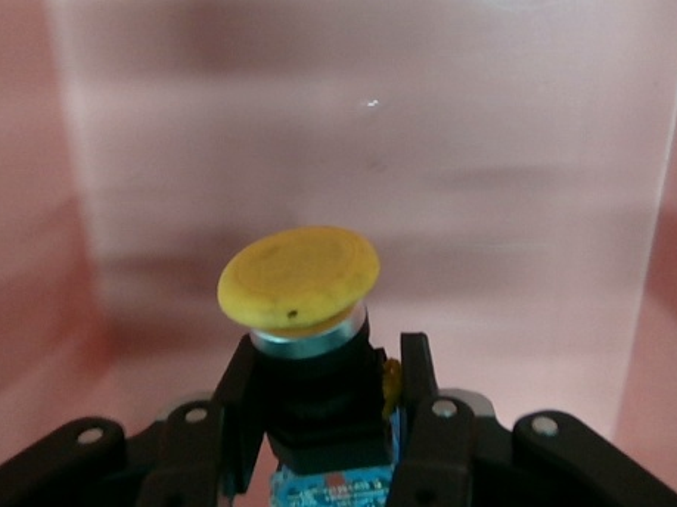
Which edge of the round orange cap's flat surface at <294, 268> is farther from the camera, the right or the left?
left
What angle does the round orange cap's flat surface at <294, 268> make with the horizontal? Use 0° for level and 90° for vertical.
86 deg
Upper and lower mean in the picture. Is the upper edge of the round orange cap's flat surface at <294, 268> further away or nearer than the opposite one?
further away
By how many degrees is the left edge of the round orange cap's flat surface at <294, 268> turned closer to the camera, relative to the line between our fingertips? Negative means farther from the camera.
-6
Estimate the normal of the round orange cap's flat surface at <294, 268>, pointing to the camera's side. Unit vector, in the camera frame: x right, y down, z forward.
[-0.14, -0.83, -0.54]
